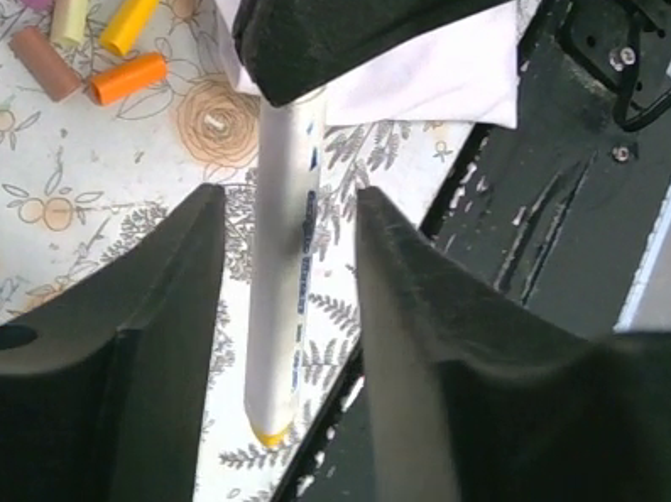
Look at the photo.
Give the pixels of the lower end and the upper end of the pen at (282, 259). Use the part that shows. (267, 446) and (295, 88)
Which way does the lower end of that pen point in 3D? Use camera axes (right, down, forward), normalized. (-0.09, 0.86, 0.51)
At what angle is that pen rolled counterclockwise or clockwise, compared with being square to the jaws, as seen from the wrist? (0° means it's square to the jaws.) 5° clockwise
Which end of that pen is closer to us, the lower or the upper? upper
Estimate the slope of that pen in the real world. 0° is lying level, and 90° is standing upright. 29°
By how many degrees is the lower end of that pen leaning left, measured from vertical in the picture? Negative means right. 4
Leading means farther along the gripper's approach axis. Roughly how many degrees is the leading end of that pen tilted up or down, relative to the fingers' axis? 60° up
